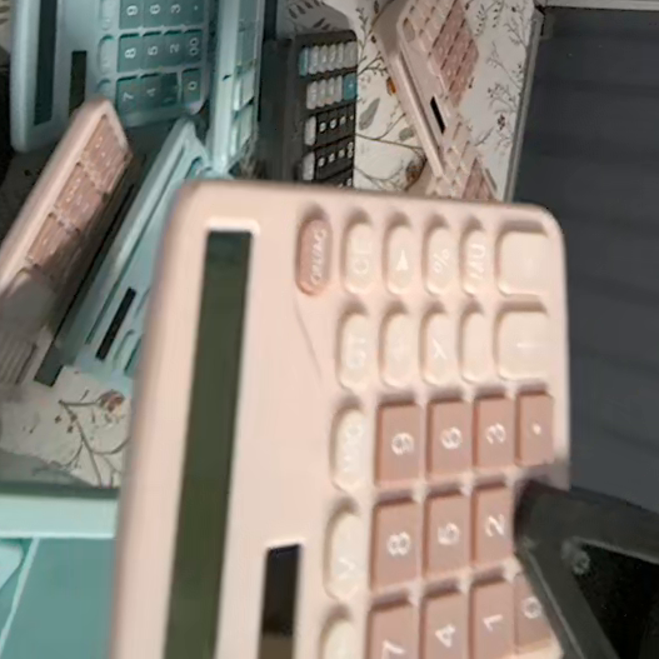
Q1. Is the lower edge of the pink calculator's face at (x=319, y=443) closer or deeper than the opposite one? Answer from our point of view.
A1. deeper

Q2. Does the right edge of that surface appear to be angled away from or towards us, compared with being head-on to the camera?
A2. away

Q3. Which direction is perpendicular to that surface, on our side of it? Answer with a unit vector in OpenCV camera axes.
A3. (0.53, 0.16, -0.83)

